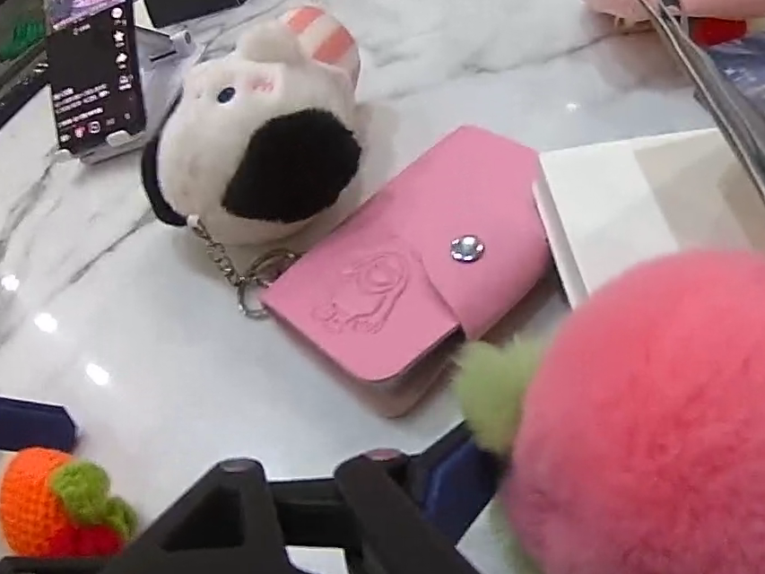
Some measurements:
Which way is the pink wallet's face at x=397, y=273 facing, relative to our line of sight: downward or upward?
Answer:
upward
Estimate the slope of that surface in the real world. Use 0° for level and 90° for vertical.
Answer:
1 degree
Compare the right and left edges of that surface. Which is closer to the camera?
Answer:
the right edge
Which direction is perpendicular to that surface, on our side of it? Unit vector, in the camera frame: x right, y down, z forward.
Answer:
(-0.34, -0.65, -0.67)
